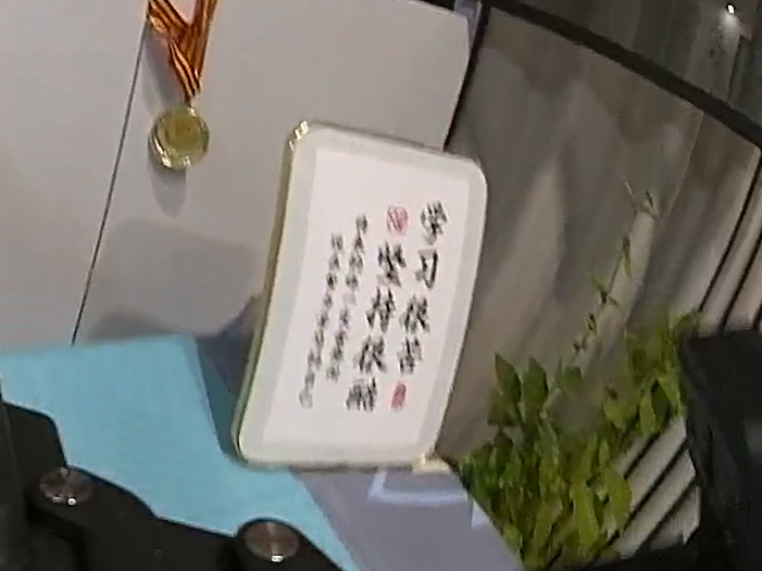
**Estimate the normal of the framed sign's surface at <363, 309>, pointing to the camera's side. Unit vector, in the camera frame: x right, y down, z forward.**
[0.55, 0.15, -0.82]

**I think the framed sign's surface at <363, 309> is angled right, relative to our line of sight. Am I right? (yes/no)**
yes

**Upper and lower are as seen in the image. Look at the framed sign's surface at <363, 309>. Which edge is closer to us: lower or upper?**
the upper edge

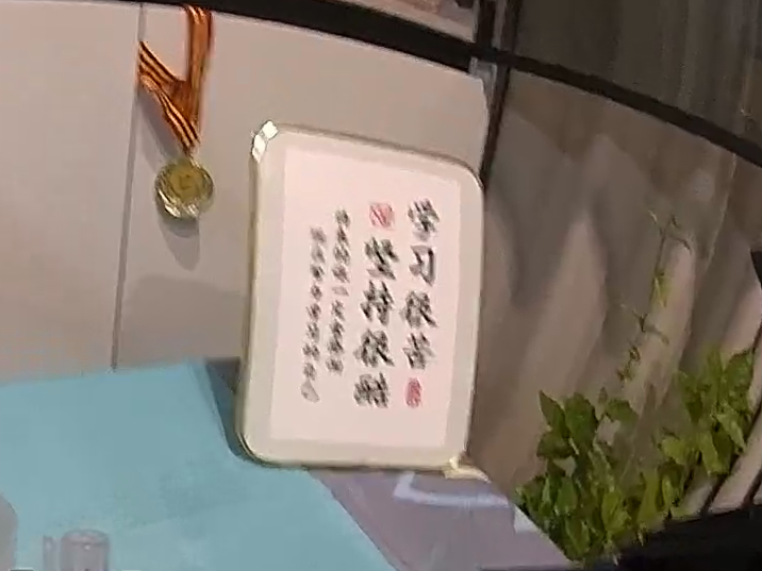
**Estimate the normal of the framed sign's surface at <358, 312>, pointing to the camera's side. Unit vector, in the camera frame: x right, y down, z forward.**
[0.45, -0.04, -0.89]

